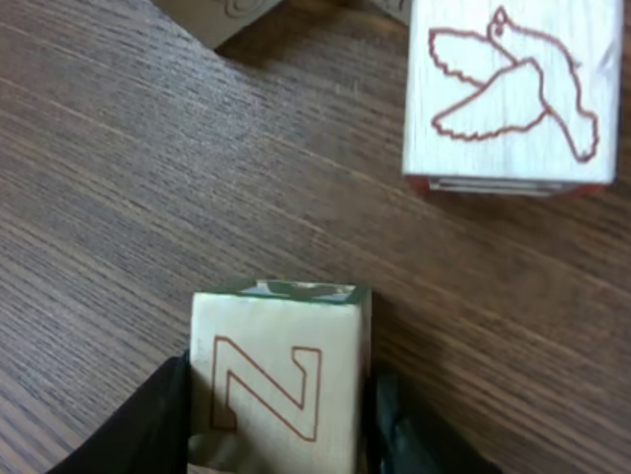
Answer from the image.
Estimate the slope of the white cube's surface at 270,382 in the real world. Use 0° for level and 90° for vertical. 7°
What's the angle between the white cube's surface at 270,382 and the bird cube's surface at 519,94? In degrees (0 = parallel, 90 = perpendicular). 7°
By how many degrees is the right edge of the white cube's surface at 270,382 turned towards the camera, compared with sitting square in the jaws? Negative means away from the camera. 11
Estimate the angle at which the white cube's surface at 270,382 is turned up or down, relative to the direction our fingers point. 29° up
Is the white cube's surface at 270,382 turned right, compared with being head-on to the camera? nope
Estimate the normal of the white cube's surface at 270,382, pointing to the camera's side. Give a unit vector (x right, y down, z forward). x=-0.12, y=0.00, z=-0.99
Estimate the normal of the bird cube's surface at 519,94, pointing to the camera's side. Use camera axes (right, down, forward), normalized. x=-0.24, y=0.02, z=-0.97
